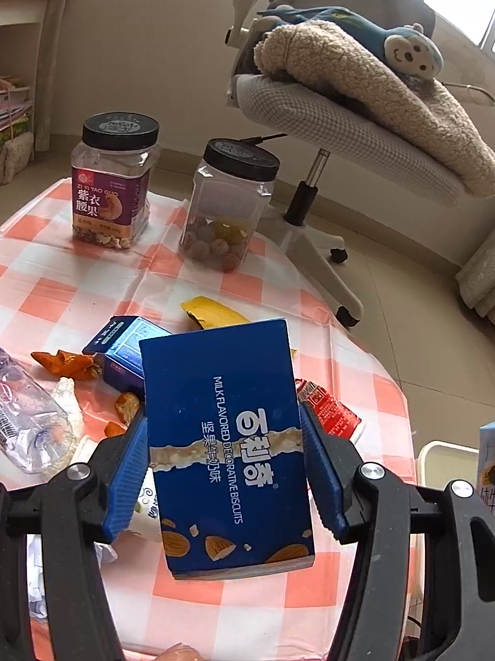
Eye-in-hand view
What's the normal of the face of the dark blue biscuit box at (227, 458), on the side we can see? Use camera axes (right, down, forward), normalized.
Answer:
(0.03, -0.36, -0.93)
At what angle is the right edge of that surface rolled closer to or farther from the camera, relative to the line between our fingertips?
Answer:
3 deg closer to the camera
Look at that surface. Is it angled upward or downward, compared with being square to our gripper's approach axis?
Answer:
upward
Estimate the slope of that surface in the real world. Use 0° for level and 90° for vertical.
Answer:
24 deg
